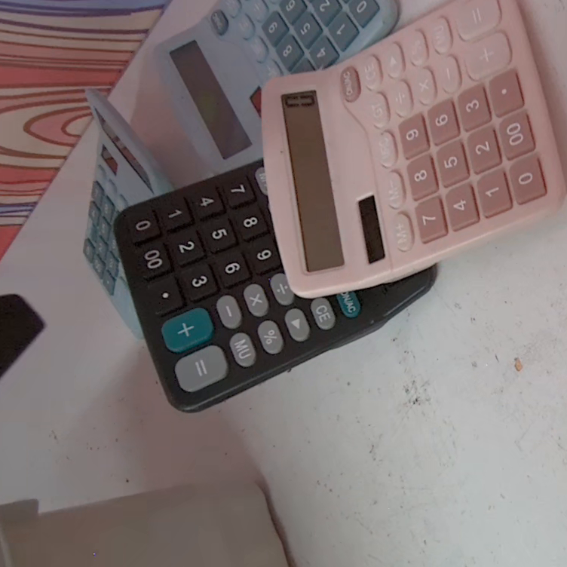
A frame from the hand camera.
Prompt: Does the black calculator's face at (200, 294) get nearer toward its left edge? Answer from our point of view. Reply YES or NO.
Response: NO

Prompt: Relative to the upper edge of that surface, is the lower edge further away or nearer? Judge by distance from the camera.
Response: Nearer

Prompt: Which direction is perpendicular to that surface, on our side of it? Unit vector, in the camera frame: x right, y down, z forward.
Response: x=-0.33, y=-0.34, z=-0.88

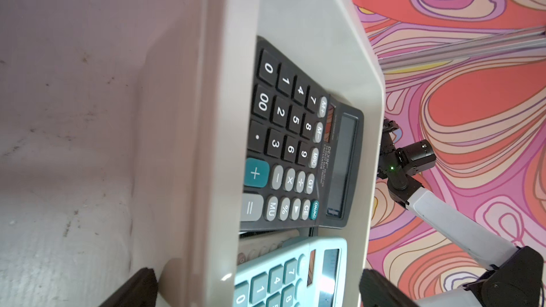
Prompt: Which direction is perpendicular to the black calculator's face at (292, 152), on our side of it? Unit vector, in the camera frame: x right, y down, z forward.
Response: x=0.67, y=0.04, z=-0.74

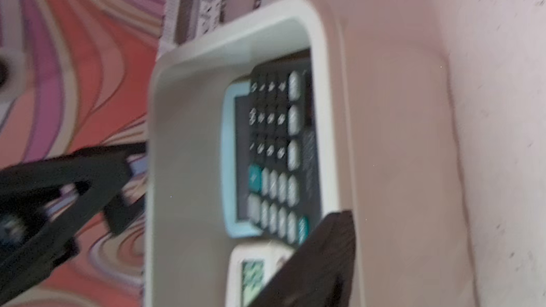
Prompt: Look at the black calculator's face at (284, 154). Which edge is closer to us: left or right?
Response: Right

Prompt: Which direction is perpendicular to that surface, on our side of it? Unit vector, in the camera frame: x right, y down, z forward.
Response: x=-0.89, y=0.10, z=-0.44

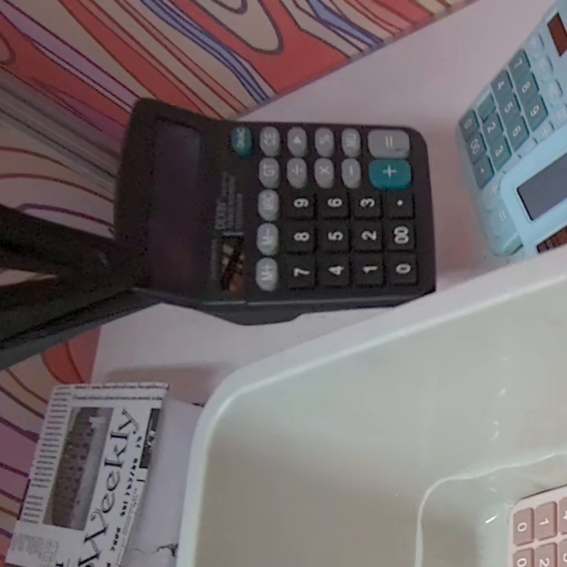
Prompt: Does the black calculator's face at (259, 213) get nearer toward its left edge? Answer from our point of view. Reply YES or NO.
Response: NO

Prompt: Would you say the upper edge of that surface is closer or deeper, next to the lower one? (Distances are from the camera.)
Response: Deeper

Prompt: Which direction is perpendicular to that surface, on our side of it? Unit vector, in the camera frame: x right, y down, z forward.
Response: x=-0.30, y=-0.40, z=-0.87

